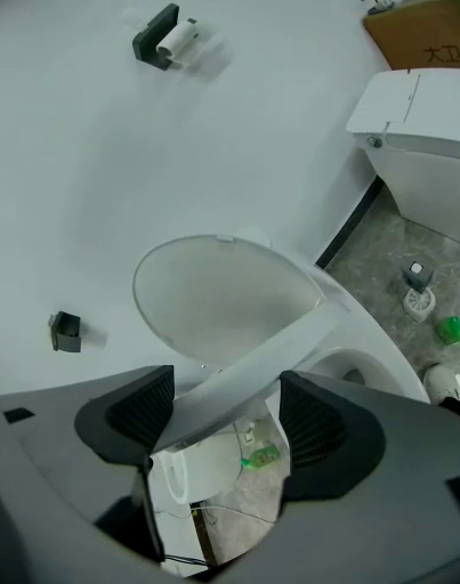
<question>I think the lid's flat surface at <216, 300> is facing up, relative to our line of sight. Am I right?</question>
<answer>no</answer>
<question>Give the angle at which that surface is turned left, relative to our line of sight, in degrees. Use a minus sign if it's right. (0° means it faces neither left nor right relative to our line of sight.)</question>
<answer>-2</answer>
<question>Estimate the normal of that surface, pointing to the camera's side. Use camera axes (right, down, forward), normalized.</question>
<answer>x=0.10, y=0.51, z=-0.86</answer>
